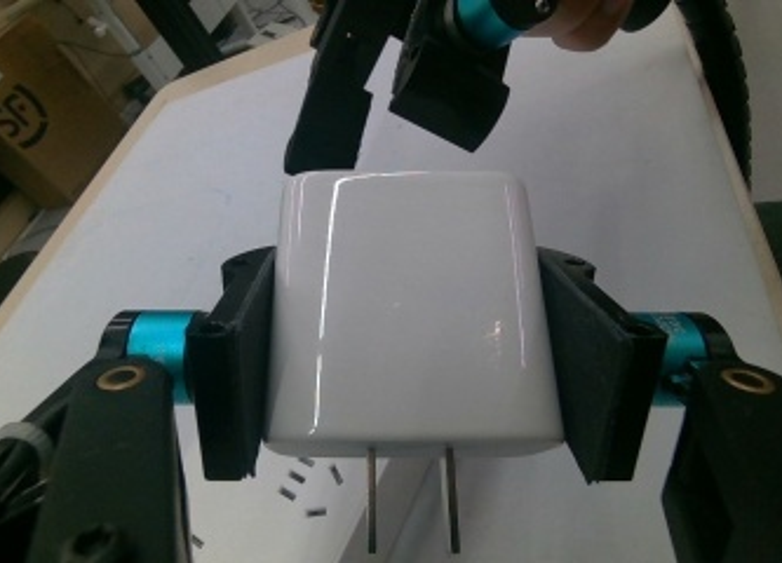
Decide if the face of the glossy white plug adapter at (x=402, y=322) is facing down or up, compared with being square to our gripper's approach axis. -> up
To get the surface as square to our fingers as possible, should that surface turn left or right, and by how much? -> turn it right by 4°
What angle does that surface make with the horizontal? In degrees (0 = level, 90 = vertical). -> 28°
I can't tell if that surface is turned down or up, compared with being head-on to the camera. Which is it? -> up
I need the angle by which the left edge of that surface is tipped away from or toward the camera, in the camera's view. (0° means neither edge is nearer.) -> toward the camera by 2°
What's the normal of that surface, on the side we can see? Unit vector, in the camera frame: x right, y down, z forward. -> x=0.01, y=-0.39, z=-0.92
